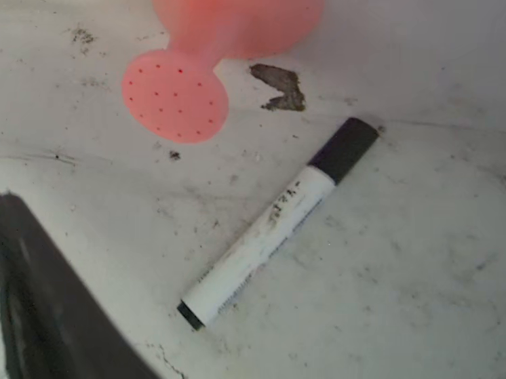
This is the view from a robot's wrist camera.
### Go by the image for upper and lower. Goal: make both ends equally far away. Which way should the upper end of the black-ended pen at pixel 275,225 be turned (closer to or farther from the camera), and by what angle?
Turn it 10 degrees closer to the camera

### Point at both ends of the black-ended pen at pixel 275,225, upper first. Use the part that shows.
368,124 and 187,320

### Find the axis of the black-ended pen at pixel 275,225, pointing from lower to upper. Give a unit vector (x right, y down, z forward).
(0.64, -0.74, 0.18)

